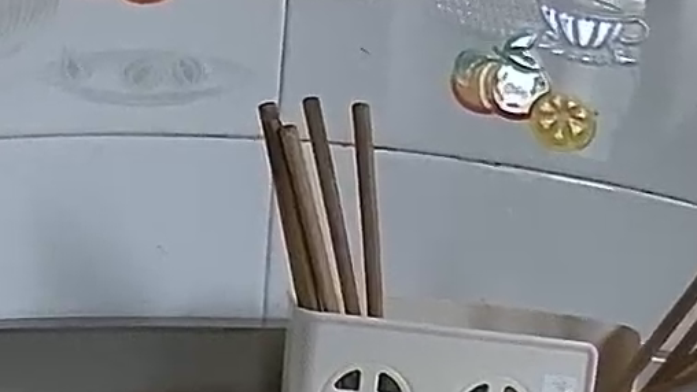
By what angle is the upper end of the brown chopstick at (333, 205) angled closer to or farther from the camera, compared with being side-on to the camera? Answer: Closer to the camera by 28 deg
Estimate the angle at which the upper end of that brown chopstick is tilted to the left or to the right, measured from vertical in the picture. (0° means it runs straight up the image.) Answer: To the left by 12 deg
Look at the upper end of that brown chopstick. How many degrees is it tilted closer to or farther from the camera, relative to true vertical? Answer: Closer to the camera by 24 deg
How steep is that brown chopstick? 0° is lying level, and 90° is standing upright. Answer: 62 deg
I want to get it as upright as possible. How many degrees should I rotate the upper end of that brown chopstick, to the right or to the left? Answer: Turn it to the right by 16 deg
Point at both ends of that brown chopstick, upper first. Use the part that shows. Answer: (309, 96) and (355, 315)
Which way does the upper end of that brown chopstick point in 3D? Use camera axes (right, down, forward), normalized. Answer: (-0.16, -0.88, -0.45)
